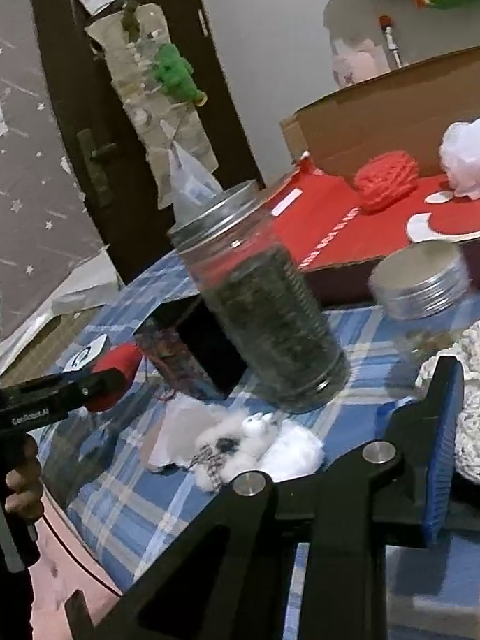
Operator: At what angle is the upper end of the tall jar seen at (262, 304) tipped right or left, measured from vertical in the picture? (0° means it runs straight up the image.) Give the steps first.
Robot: Ends: upper (211, 198); lower (323, 404)
Result: 29 degrees left.
